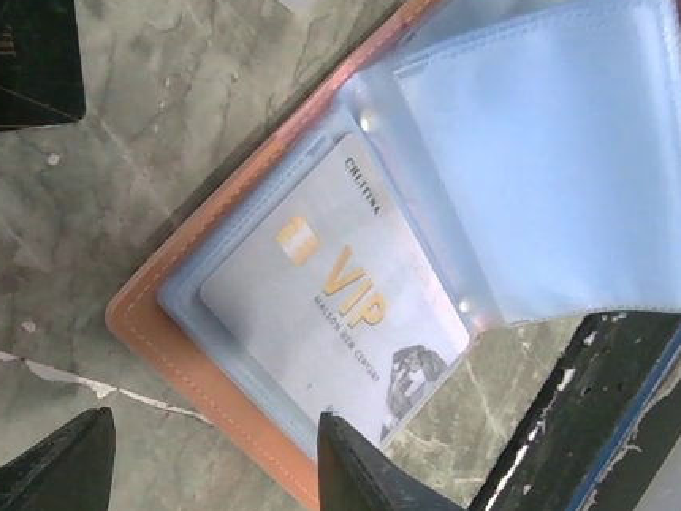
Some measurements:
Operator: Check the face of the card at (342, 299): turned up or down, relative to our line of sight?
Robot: down
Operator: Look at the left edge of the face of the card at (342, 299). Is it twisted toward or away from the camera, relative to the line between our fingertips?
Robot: toward
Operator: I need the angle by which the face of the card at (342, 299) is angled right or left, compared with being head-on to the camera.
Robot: 41 degrees right
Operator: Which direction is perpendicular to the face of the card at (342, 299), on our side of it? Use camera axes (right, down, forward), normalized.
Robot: (0.62, 0.27, -0.74)
